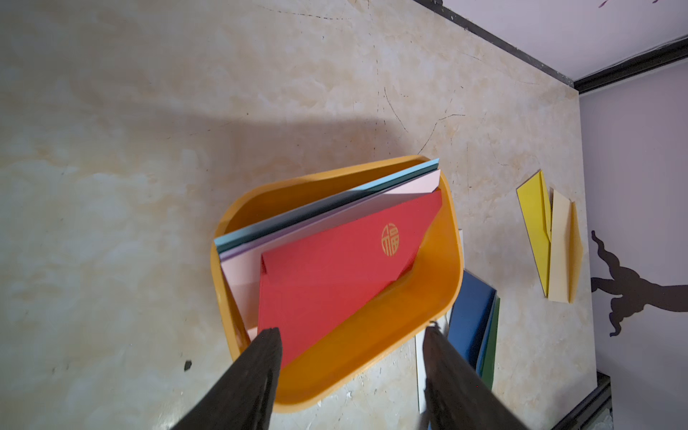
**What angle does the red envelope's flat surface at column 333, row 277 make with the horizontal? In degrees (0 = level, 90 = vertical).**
19 degrees

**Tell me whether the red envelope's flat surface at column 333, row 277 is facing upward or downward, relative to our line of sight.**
Downward

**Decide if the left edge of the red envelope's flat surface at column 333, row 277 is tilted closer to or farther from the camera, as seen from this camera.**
Closer to the camera

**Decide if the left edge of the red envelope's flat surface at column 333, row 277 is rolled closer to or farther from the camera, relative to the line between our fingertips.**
Closer to the camera

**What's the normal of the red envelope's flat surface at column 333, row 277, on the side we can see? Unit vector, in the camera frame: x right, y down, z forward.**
x=0.57, y=0.28, z=-0.77

